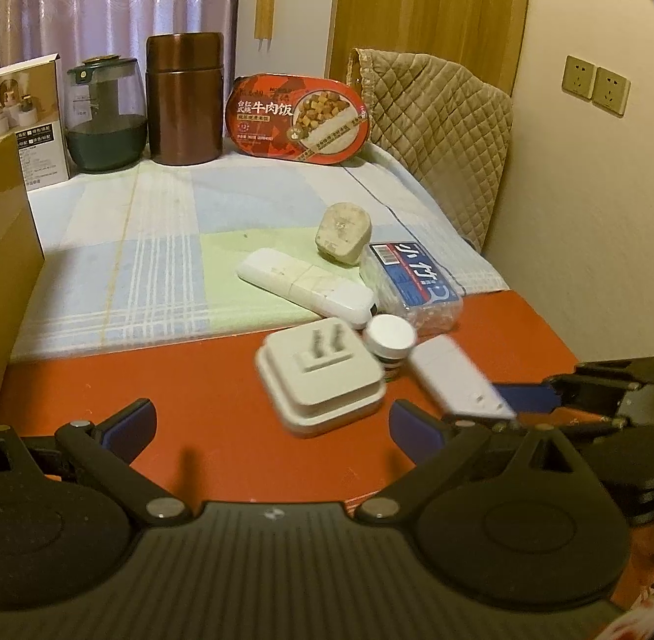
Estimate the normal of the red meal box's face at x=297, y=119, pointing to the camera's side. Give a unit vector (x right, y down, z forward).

(-0.03, 0.45, -0.89)

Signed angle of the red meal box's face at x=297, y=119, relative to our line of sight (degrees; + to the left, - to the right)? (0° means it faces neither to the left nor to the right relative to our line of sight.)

5

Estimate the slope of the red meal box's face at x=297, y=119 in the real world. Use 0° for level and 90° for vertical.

74 degrees

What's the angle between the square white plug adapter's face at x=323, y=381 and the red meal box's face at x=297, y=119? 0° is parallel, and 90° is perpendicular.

72 degrees

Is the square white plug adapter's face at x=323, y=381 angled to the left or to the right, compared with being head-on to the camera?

right

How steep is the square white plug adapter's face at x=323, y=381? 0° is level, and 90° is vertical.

2 degrees

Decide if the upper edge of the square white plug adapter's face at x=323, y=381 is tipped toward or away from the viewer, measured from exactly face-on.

away

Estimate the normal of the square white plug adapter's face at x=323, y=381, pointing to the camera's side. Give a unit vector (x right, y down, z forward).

(0.15, -0.70, -0.70)

